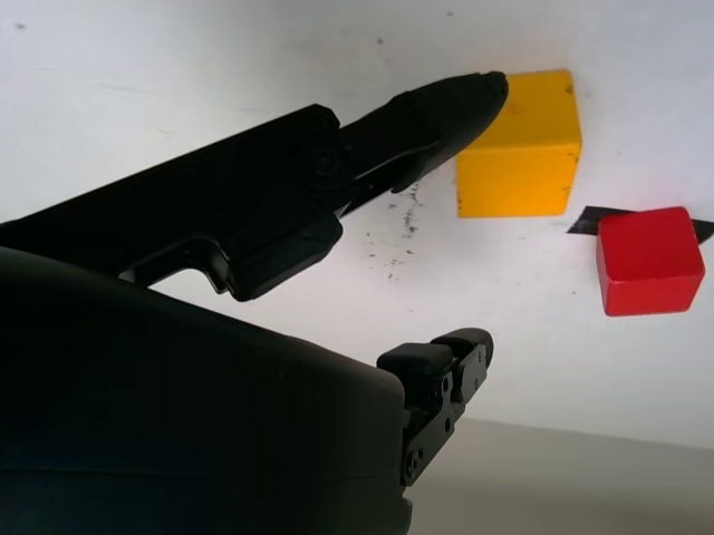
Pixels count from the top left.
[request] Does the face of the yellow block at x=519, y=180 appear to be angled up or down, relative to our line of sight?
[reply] down
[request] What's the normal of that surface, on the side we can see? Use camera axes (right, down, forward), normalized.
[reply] x=-0.13, y=0.80, z=-0.58
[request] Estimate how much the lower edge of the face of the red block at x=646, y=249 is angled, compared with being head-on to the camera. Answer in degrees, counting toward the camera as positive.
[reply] 32
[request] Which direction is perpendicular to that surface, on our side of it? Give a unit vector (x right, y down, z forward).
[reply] x=-0.40, y=-0.50, z=-0.76
